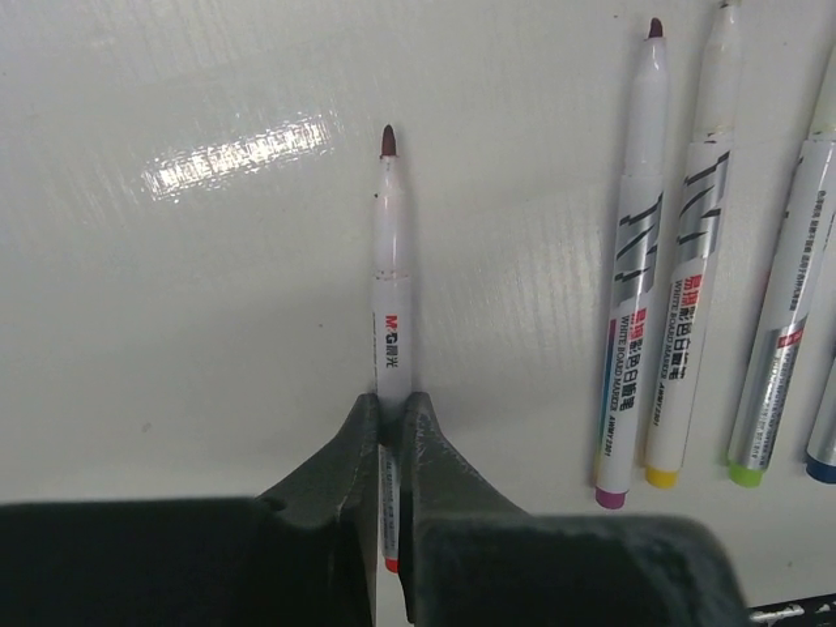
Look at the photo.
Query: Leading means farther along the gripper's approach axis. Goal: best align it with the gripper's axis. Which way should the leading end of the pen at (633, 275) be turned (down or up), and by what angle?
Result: Turn it 62 deg down.
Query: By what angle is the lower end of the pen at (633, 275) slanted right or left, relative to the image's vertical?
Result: 6 deg left.
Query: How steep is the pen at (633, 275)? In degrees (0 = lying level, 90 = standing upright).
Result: 2 deg.
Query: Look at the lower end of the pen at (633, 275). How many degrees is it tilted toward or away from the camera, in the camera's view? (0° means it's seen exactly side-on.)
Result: 18 deg away from the camera.
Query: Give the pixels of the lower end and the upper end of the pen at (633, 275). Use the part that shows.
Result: (608, 508) and (657, 18)
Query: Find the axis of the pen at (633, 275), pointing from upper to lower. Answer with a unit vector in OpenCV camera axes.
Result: [0.05, 0.94, 0.33]
